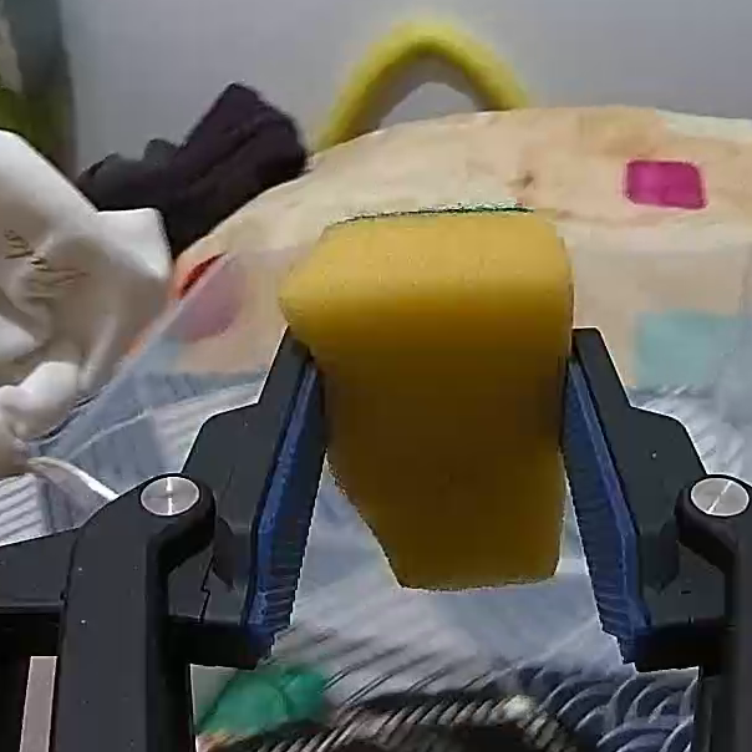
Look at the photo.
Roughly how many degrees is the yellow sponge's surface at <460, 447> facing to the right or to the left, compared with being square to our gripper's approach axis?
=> Right by 1 degree.
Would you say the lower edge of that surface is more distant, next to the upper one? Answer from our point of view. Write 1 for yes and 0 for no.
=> 1
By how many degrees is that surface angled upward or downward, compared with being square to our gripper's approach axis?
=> Down by 13 degrees.
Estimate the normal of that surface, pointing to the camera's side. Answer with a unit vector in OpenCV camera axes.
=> [-0.05, 0.68, -0.73]
